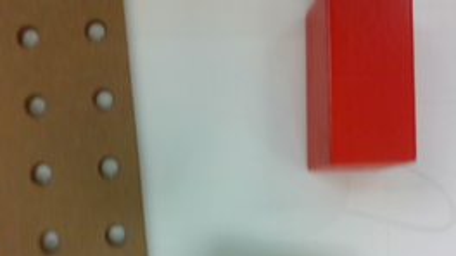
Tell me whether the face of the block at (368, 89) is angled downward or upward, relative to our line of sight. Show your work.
Normal (right, down, forward): (0.09, -0.17, -0.98)
Result: Up.

